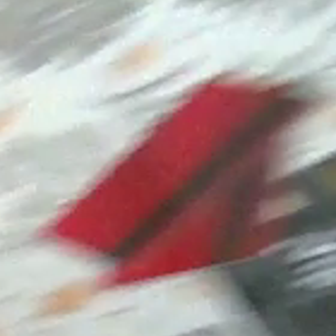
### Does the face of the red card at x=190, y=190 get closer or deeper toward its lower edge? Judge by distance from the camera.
closer

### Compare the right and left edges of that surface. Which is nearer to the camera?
the right edge

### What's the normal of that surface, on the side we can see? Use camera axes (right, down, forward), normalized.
(-0.39, -0.67, -0.63)

